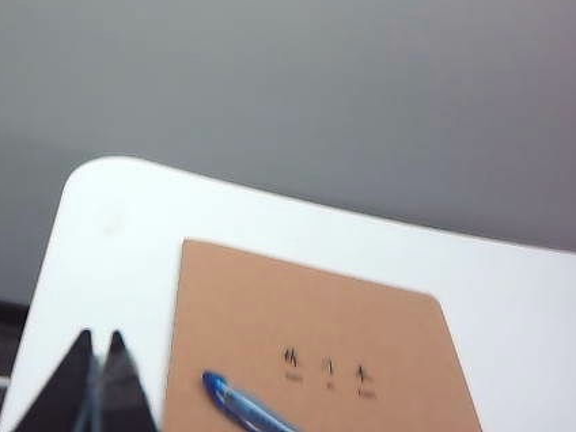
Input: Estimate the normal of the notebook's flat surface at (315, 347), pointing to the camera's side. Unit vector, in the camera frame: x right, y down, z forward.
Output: x=0.31, y=-0.74, z=-0.60
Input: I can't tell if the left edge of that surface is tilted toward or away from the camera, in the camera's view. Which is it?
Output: toward
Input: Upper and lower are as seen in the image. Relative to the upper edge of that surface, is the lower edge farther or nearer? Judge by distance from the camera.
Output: nearer
